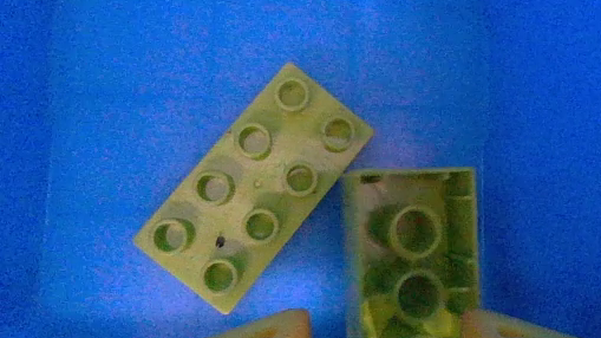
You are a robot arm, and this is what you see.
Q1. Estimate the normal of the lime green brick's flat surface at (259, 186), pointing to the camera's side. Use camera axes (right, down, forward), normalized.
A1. (-0.01, -0.07, -1.00)

